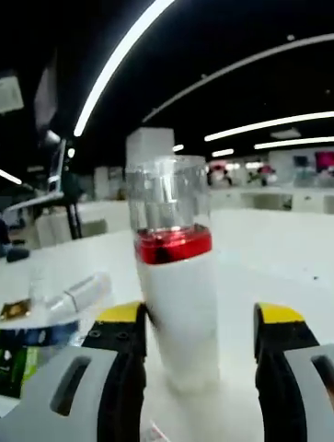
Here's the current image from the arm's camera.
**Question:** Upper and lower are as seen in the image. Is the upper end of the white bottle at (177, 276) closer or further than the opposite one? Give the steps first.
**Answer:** Ends: upper (163, 154); lower (200, 394)
Axis, lower to upper (right, down, forward): (-0.12, -0.99, -0.12)
Result: closer

